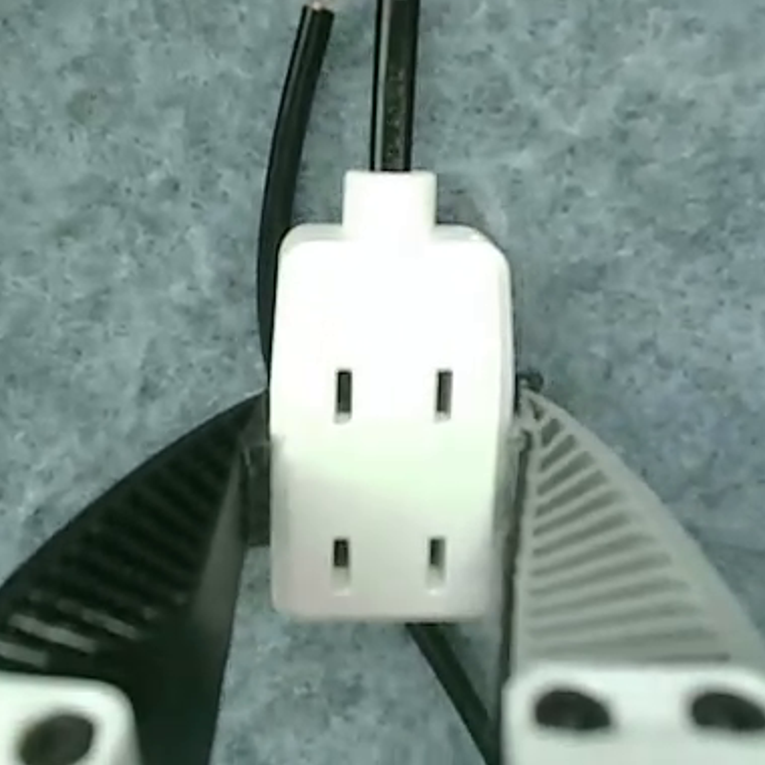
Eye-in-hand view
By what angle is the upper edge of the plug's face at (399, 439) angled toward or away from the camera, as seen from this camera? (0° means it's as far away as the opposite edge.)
19 degrees toward the camera
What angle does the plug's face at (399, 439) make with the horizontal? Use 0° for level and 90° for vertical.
8 degrees
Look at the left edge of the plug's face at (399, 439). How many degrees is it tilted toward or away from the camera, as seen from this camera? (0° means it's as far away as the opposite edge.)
2 degrees toward the camera
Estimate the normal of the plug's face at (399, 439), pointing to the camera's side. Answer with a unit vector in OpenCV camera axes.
x=0.01, y=0.26, z=-0.96
